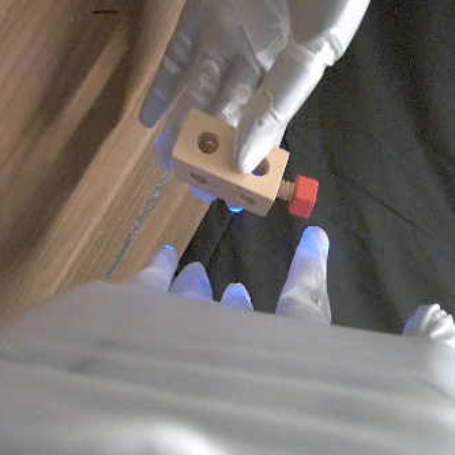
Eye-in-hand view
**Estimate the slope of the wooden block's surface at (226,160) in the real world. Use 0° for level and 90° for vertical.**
82°

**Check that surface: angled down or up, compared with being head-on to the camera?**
up

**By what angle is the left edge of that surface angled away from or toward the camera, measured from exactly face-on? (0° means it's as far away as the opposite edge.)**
toward the camera by 5°

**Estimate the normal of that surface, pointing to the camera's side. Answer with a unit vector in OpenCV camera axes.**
[0.07, -0.19, -0.98]

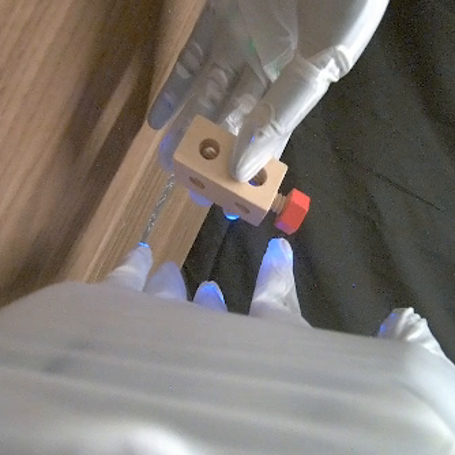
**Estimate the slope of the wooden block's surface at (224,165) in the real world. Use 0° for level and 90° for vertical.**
86°

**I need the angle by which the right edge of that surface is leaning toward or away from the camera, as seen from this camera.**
away from the camera by 4°

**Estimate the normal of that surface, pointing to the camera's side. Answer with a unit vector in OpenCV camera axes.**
[0.07, -0.30, -0.95]

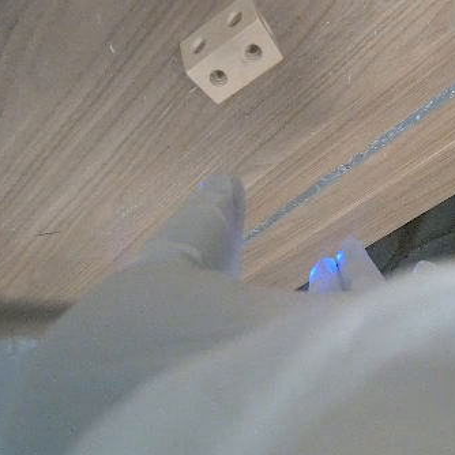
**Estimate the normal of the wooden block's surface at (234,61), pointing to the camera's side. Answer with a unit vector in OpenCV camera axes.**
[0.11, 0.82, -0.56]

